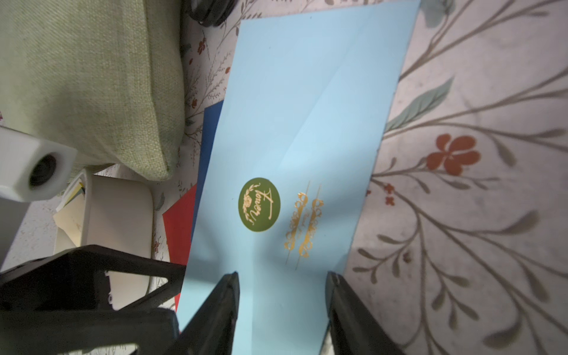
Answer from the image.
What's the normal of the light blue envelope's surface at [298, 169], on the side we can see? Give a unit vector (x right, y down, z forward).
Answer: (-0.57, -0.10, -0.82)
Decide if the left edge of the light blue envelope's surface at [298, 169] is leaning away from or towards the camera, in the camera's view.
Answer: away
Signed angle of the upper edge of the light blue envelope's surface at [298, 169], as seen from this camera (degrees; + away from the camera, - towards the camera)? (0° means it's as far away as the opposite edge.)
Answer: 9
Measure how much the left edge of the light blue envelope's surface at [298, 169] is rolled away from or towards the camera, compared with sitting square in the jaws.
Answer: away by 35°
